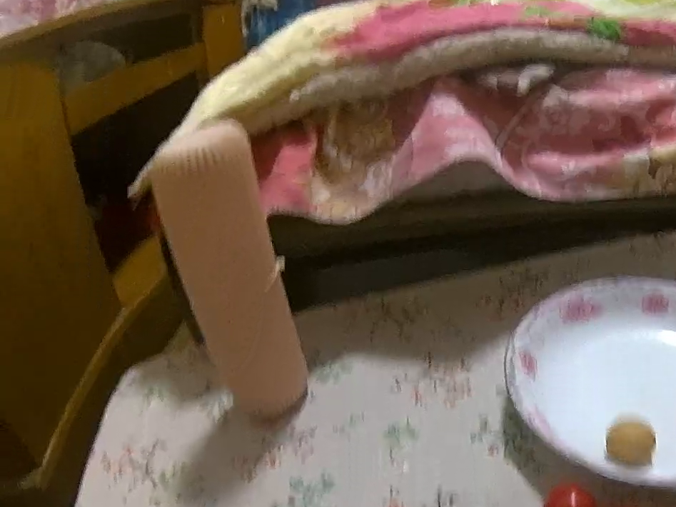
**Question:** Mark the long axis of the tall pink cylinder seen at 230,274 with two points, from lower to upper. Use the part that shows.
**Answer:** 281,414 and 194,131

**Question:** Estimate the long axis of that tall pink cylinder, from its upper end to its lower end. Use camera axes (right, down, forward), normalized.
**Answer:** [0.19, 0.87, 0.46]

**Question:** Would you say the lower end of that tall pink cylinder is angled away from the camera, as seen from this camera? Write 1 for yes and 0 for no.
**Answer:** 1

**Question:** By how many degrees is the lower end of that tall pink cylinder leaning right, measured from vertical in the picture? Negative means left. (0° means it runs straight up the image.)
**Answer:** 17

